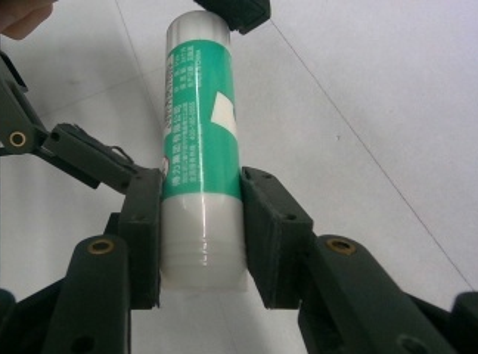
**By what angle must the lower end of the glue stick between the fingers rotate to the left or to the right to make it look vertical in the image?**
Turn it left by 2 deg

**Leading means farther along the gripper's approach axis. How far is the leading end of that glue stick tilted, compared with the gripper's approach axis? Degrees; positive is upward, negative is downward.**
50

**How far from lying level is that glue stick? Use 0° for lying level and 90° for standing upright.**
6 deg

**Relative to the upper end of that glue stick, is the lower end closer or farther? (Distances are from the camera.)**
Closer

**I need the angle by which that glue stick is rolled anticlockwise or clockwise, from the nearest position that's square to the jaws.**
0 deg

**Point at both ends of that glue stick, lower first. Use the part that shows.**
column 205, row 288 and column 194, row 12

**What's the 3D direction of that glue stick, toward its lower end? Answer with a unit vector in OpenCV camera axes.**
(0.08, 0.93, -0.36)

